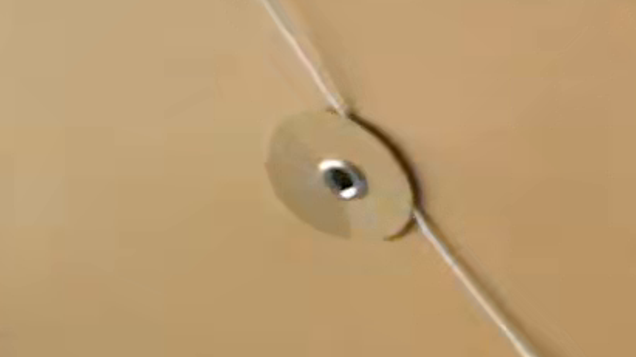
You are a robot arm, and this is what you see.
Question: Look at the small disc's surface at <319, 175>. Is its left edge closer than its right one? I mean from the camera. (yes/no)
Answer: no

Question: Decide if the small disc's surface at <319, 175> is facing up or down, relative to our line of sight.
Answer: down

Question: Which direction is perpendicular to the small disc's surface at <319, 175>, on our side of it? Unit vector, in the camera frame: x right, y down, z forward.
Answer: [-0.52, 0.53, -0.67]

